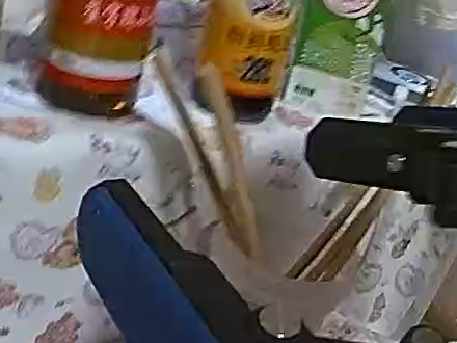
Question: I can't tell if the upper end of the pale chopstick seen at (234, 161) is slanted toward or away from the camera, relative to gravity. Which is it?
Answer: Toward the camera

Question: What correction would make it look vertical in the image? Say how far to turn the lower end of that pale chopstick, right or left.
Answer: Turn it left by 13 deg

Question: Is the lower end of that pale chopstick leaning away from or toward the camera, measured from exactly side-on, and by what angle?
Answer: Away from the camera by 39 deg

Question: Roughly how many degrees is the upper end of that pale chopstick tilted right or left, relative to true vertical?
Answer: Left by 27 deg

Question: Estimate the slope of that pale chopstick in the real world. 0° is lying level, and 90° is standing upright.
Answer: 57 deg

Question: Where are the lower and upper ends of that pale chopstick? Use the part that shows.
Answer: (254, 259) and (208, 63)

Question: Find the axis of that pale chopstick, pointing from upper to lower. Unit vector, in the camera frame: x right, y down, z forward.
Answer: x=0.22, y=0.75, z=0.63

